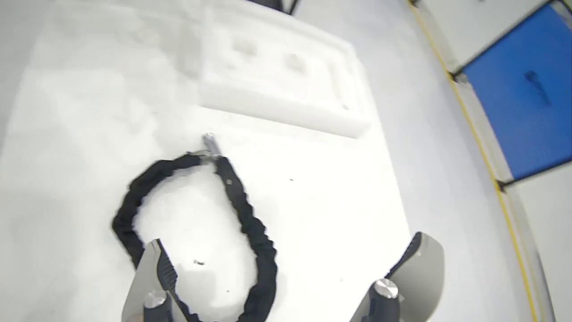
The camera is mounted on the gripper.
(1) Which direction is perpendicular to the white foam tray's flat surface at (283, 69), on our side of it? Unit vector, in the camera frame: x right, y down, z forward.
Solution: (0.41, -0.50, -0.76)
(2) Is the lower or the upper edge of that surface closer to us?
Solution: Lower
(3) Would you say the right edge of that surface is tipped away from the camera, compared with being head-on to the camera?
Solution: Yes
